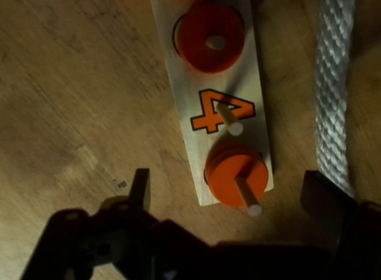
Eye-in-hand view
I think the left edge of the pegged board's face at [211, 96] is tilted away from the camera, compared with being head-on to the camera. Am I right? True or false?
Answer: False.
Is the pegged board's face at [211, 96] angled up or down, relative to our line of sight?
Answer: Down.
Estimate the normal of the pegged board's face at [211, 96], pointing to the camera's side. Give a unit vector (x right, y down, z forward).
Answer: [0.10, 0.33, -0.94]
